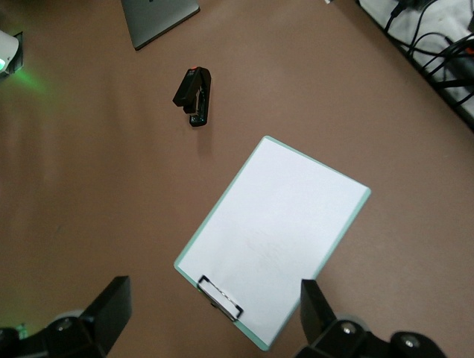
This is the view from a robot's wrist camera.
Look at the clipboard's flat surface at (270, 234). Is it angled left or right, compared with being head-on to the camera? Left
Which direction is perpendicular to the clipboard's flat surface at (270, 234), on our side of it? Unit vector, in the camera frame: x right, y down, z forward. (-0.33, -0.35, -0.88)
